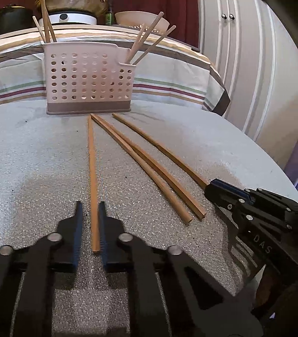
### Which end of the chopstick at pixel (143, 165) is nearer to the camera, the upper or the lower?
The lower end.

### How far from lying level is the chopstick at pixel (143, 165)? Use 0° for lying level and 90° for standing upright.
0°.

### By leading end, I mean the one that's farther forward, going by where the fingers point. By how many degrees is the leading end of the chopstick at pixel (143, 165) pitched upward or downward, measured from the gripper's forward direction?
Upward by 25°.

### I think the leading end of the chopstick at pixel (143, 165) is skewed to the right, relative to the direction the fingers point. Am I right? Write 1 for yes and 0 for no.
0

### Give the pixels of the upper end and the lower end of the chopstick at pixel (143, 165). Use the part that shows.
(92, 113) and (190, 221)

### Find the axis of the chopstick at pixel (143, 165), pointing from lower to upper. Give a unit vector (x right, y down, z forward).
(-0.58, -0.62, 0.53)

